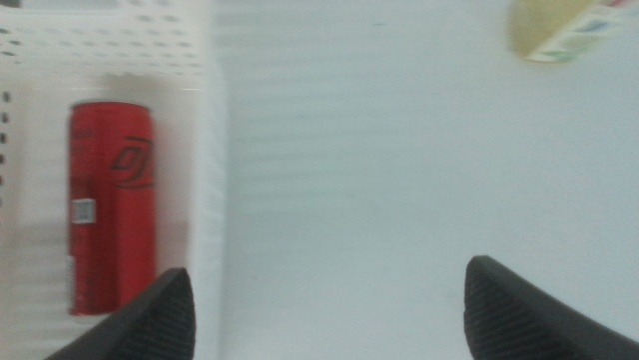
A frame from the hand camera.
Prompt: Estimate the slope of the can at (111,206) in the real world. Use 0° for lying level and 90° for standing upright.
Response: 7 degrees.

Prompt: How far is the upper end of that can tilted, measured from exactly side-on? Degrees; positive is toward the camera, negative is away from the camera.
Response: -3

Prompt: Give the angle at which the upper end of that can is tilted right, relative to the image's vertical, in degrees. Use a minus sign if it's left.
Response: -1

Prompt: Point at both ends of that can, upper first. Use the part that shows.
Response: (109,101) and (113,313)

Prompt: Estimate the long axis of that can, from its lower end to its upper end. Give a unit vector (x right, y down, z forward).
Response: x=-0.06, y=-0.99, z=0.08

